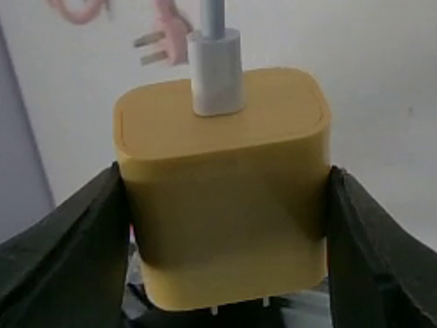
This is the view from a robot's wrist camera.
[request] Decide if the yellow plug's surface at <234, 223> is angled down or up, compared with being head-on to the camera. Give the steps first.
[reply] Normal (right, down, forward): [0.09, 0.57, -0.81]
Result: down
